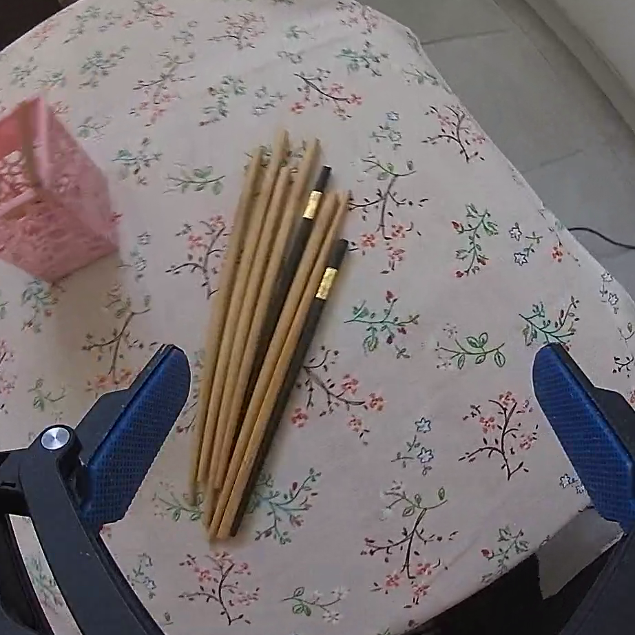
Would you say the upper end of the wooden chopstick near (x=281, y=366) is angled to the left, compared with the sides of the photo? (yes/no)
No.

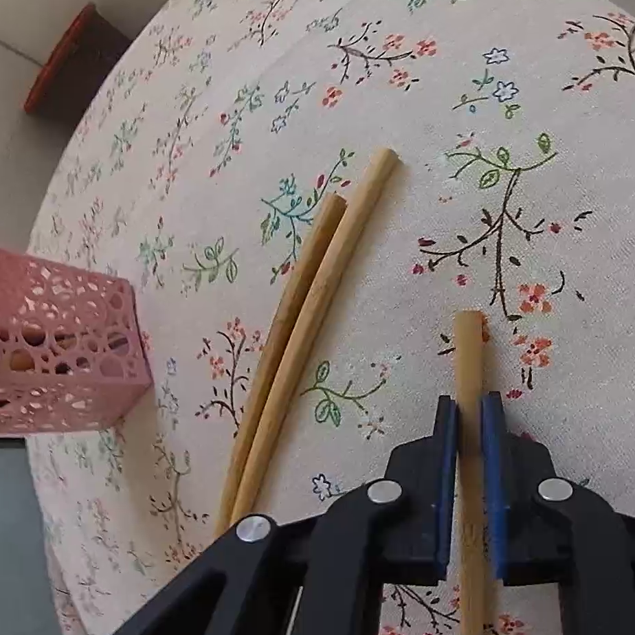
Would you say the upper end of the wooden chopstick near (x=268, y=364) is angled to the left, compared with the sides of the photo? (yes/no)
No.

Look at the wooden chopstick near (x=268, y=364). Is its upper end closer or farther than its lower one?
Closer.

